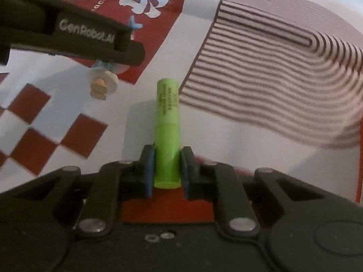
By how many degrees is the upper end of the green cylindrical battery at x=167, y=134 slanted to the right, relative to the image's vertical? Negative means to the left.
1
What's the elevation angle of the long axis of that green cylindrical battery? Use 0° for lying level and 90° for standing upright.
3 degrees.
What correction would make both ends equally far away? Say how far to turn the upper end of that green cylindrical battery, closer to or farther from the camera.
Turn it 30 degrees closer to the camera.
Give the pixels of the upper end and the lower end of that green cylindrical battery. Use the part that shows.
x=168, y=78 and x=165, y=189
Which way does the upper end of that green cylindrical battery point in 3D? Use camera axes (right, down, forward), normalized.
x=-0.01, y=-0.88, z=0.47
